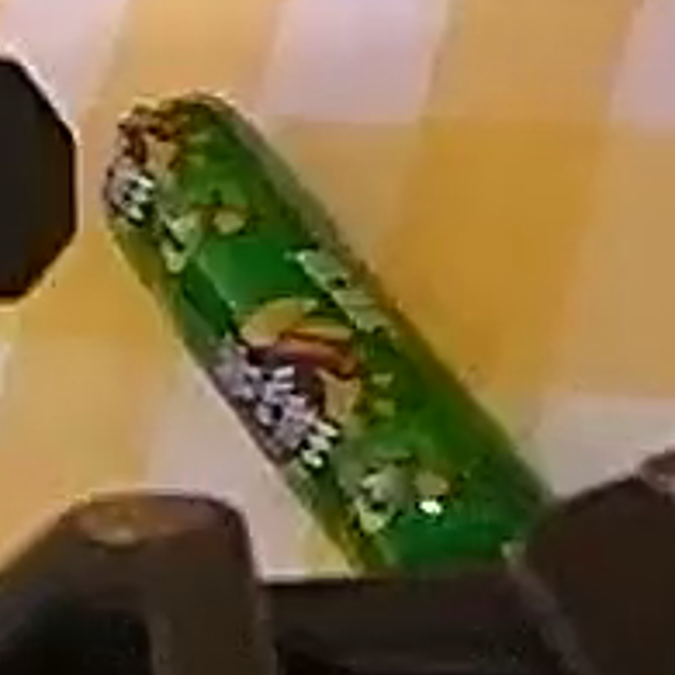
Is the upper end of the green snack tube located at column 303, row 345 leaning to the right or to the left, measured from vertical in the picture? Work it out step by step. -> Ends: upper column 134, row 104; lower column 482, row 577
Result: to the left
